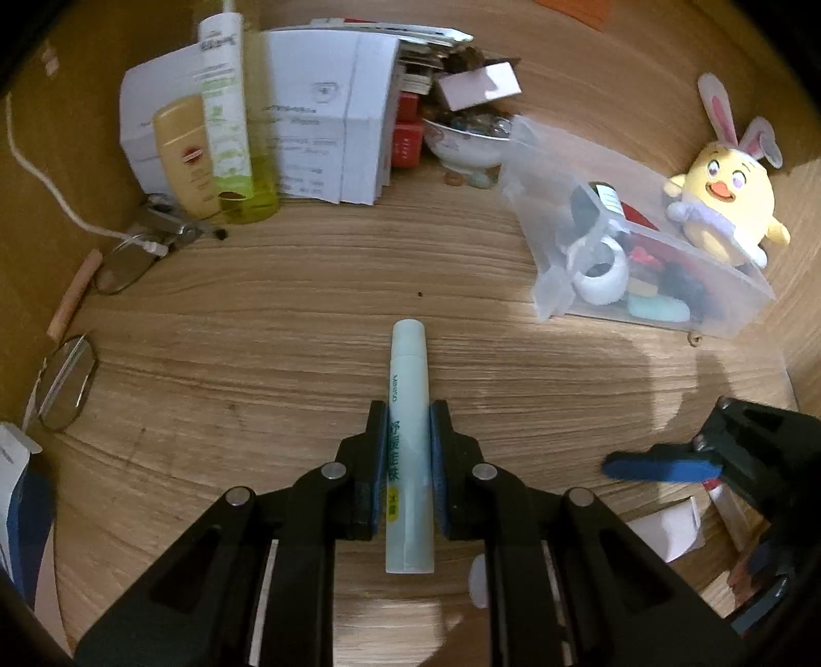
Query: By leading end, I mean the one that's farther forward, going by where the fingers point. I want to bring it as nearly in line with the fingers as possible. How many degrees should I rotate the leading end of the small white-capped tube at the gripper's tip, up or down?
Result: Turn it 36° down.
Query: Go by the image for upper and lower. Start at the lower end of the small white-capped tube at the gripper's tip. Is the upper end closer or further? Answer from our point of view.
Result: Further.
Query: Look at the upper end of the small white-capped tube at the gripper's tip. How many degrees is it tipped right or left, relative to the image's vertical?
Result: 0°.
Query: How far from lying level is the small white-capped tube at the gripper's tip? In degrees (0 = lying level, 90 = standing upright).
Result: 2°.
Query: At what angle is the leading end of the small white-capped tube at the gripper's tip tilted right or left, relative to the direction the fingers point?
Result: 0°.
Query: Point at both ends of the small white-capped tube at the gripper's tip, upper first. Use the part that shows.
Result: (407, 319) and (409, 573)
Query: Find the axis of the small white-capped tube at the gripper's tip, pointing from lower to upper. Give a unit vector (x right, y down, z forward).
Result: (-0.01, -0.78, 0.62)
